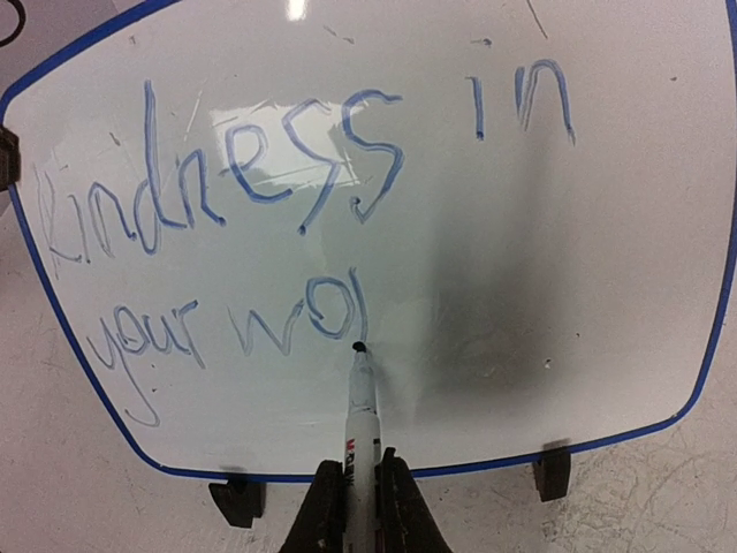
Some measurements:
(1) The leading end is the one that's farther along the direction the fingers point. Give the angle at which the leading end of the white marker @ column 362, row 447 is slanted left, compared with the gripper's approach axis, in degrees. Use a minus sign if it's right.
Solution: 0
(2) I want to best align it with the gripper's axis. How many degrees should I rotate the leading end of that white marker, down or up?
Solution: turn it 7 deg up
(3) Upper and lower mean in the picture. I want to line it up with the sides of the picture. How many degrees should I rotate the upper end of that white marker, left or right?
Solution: 0 deg
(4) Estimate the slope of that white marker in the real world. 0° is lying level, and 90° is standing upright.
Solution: 38 deg
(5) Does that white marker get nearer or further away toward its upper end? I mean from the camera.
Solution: further away
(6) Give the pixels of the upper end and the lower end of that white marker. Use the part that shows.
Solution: column 362, row 342 and column 362, row 552
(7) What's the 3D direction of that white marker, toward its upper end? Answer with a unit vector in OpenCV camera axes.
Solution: [-0.01, -0.33, 0.95]
